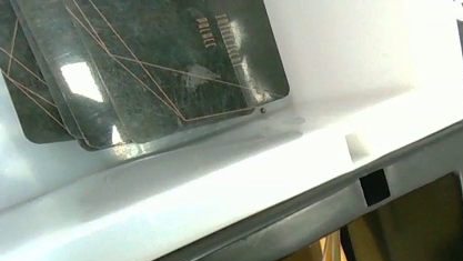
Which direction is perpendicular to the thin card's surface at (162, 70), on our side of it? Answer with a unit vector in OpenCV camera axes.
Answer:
(0.25, -0.05, -0.97)
